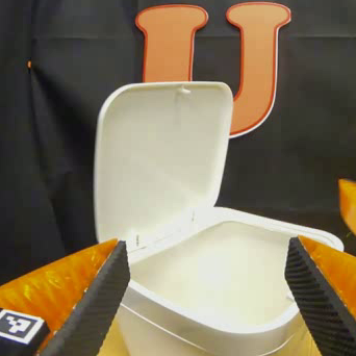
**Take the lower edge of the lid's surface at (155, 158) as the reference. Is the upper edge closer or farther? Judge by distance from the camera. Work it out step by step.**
Normal (right, down, forward): x=0.76, y=0.33, z=-0.55
Result: closer

